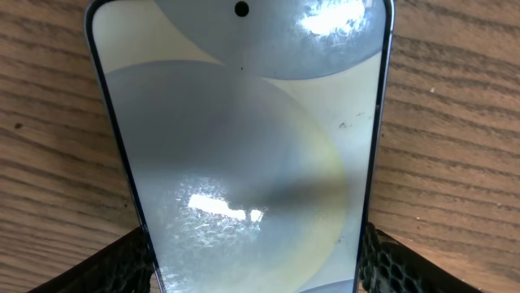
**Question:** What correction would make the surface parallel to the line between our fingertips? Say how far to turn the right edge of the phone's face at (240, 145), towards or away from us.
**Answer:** Turn it 3 deg towards us

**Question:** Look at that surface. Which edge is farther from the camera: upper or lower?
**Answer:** The lower edge

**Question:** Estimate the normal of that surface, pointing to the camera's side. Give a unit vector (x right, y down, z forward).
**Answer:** [0.04, 0.37, -0.93]

